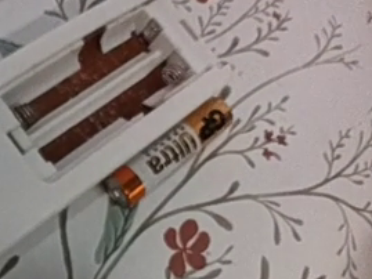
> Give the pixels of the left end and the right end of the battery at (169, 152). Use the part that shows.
(111, 199) and (226, 104)
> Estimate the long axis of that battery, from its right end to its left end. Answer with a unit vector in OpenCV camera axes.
(-0.66, 0.54, -0.53)
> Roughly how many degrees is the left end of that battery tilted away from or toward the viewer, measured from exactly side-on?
30 degrees toward
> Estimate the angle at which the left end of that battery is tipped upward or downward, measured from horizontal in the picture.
39 degrees down
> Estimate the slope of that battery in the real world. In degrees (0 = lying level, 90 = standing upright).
0 degrees
